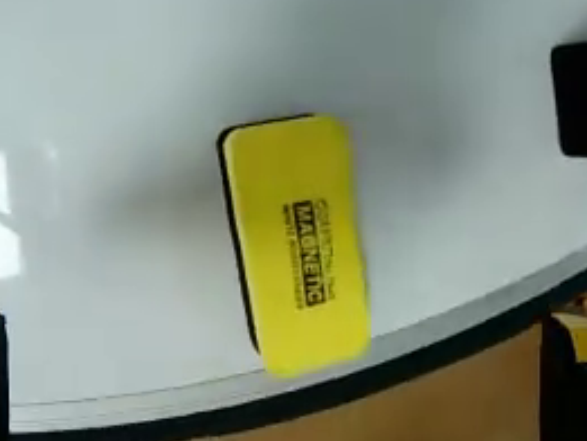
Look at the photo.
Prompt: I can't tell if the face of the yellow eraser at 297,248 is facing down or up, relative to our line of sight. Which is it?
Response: Down

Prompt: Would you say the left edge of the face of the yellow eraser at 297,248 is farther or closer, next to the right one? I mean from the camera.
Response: Closer

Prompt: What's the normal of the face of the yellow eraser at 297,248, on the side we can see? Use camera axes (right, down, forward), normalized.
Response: (0.32, 0.20, -0.93)

